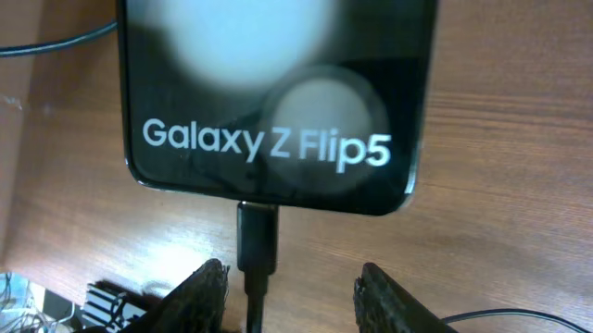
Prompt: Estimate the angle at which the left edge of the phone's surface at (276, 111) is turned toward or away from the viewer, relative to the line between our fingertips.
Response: Away from the viewer by 14°

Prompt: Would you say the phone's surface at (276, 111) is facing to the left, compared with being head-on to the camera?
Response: Yes

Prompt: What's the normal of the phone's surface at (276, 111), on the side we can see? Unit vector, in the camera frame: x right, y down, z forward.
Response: [-0.23, 0.14, -0.96]

